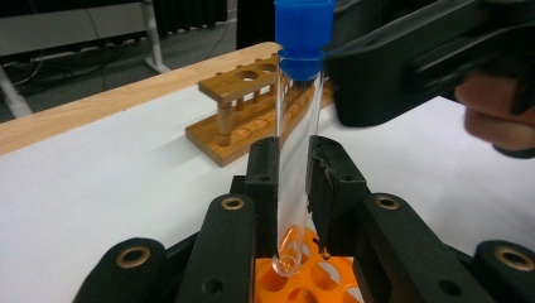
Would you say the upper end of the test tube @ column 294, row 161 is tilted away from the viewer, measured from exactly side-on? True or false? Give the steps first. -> Ends: upper column 300, row 50; lower column 287, row 275
Axis, lower to upper (right, down, forward): [0.00, -0.88, -0.48]
Result: False.
